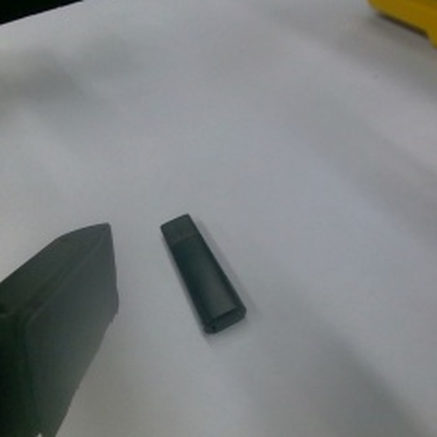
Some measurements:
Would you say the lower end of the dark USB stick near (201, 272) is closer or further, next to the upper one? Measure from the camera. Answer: closer
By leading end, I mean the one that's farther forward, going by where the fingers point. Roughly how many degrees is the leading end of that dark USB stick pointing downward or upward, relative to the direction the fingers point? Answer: up by 26°
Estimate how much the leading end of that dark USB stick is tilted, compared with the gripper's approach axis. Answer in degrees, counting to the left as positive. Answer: 29
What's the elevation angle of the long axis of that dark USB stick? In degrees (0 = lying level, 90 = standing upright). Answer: 1°
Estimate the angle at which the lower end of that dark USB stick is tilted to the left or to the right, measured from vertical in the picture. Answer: right by 27°
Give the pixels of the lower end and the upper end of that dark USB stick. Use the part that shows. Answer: (228, 325) and (174, 219)
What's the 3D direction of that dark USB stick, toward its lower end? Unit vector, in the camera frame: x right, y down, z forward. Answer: (0.39, 0.63, -0.67)
